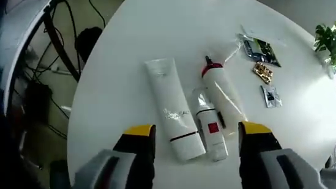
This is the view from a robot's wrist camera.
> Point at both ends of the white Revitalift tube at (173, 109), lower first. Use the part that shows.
(191, 158) and (158, 58)
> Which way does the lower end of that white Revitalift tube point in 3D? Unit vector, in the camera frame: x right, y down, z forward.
x=0.24, y=0.83, z=-0.51
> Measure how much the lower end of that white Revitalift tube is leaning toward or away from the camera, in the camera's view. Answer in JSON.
{"direction": "toward", "degrees": 28}
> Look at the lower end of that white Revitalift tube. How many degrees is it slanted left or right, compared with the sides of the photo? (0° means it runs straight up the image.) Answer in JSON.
{"direction": "right", "degrees": 18}
